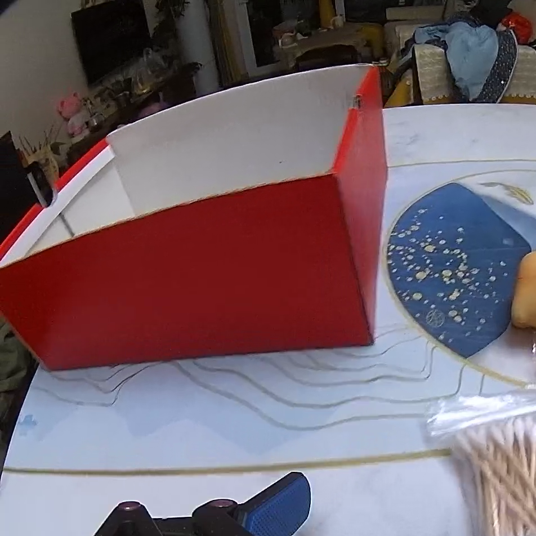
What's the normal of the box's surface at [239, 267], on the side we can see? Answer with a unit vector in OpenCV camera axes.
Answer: [-0.16, 0.68, -0.72]
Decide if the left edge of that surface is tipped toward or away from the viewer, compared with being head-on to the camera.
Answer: away from the viewer
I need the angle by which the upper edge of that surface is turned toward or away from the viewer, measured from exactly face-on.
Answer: toward the viewer by 44°
